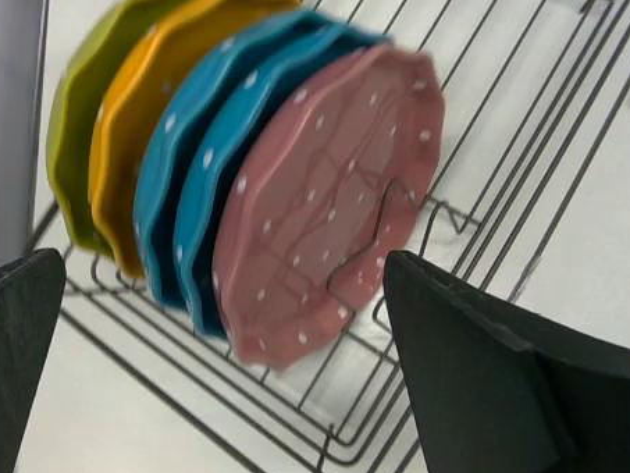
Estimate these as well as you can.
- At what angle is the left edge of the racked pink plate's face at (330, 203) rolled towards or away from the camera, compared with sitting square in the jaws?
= Towards by 45°.
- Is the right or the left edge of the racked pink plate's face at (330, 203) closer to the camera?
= Left.
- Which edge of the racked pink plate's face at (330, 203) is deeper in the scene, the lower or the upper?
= Lower.
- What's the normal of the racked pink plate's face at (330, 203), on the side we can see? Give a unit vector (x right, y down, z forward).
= (0.78, 0.43, -0.46)
